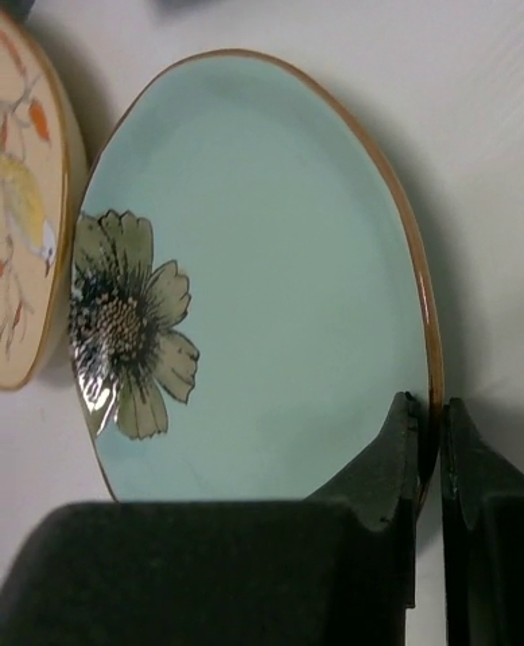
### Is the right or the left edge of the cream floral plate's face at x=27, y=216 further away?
Left.

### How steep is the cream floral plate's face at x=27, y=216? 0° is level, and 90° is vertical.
1 degree.

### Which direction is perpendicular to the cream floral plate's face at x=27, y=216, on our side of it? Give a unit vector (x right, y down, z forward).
x=-0.78, y=0.08, z=-0.62

